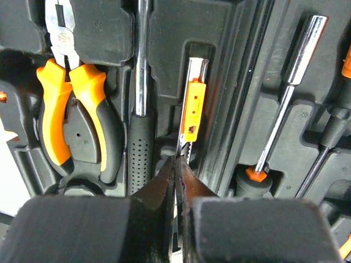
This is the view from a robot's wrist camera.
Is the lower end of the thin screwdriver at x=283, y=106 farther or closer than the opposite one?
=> farther
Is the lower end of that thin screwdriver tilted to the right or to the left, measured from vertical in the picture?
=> left
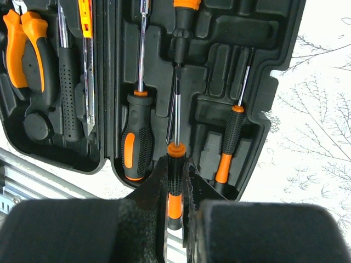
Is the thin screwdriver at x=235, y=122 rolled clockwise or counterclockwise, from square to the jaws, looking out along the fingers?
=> CW
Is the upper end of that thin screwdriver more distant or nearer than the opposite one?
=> nearer
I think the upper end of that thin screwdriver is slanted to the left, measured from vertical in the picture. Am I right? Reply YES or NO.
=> NO
